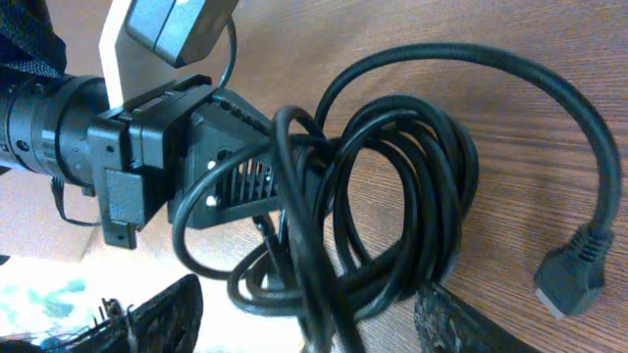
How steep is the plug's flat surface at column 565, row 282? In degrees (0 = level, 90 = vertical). 8°.
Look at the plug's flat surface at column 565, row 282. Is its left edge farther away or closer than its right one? Farther away.
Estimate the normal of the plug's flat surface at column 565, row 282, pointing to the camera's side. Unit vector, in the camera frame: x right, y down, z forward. x=-0.77, y=-0.29, z=-0.57
